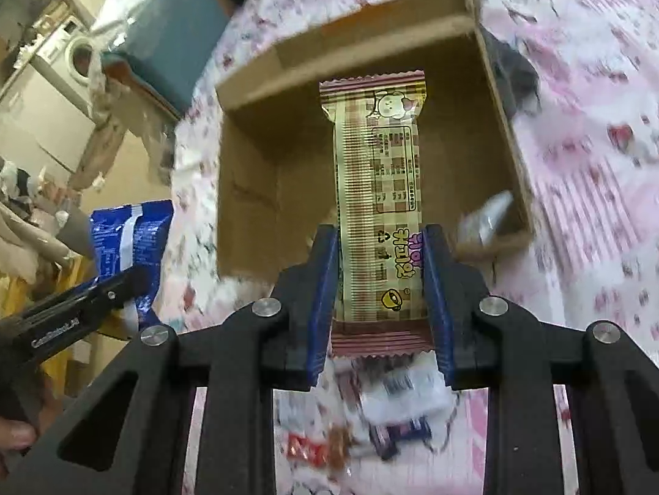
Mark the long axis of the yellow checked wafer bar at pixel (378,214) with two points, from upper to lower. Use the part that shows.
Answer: (377,71) and (379,356)
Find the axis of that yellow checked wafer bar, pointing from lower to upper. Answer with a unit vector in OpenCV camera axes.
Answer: [0.01, -1.00, -0.04]
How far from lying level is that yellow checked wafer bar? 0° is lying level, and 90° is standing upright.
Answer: 24 deg.
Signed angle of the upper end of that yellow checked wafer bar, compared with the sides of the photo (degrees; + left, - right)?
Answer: 0
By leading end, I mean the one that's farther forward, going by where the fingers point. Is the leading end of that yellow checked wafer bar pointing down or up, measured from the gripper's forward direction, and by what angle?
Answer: 61 deg up.
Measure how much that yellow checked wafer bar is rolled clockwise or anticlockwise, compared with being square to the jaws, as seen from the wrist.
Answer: 1 deg anticlockwise.
